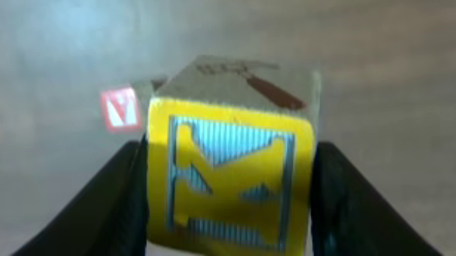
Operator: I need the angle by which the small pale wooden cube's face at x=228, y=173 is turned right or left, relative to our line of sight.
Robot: 12 degrees left.
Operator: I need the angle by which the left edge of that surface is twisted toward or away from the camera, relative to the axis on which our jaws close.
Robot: 10 degrees away.
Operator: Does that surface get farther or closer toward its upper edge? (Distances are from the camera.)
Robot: Closer.
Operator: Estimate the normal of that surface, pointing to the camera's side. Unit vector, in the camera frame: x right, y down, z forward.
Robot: x=-0.19, y=0.39, z=-0.90
